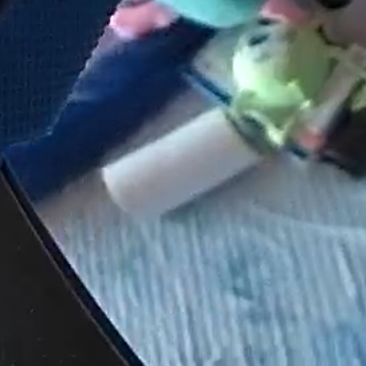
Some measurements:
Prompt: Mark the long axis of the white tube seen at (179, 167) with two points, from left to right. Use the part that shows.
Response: (114, 202) and (243, 131)

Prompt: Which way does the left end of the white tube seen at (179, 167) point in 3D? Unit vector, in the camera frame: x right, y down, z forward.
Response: [-0.83, 0.53, 0.18]

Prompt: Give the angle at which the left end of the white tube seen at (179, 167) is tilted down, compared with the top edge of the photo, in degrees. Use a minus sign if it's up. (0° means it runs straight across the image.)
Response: 29

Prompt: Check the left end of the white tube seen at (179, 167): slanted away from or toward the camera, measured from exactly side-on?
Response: away from the camera

